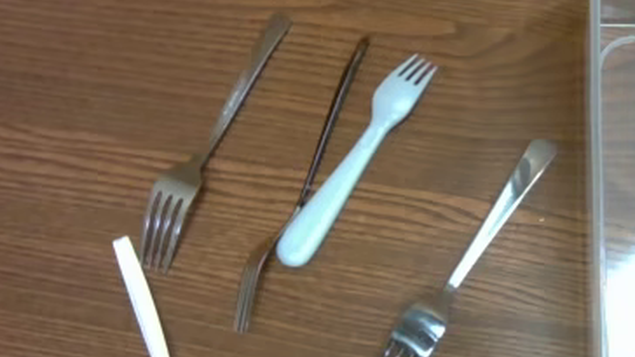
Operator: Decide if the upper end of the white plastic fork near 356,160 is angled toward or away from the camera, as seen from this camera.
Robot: Away
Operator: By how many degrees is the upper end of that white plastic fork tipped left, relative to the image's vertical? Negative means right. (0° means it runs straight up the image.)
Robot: -34
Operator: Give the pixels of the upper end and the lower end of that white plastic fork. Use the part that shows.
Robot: 425,58 and 285,264
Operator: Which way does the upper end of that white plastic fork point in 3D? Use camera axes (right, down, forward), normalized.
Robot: [0.55, -0.83, 0.11]
